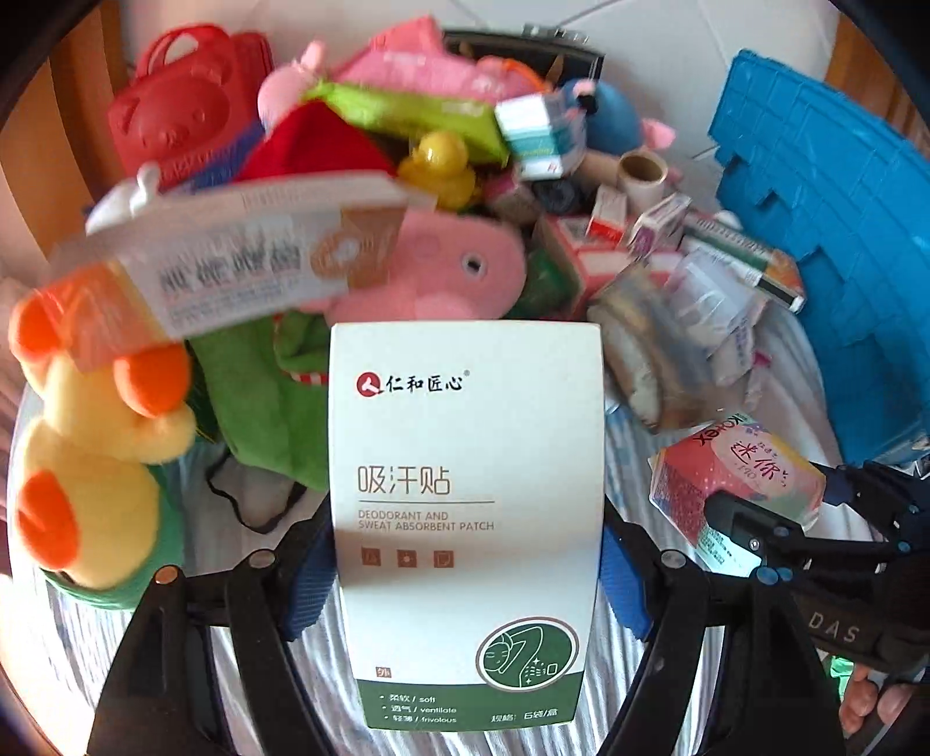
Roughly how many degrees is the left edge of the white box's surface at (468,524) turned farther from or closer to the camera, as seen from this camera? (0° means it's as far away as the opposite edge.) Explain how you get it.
Normal (right, down, forward): [0.03, -0.16, -0.99]
Result: closer by 2°

